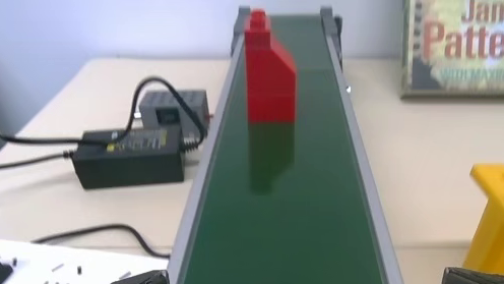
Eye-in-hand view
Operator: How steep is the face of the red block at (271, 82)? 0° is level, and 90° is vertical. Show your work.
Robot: Normal (right, down, forward): x=-0.02, y=0.49, z=-0.87
Up: x=-0.08, y=-0.89, z=-0.46
Result: 88 degrees.
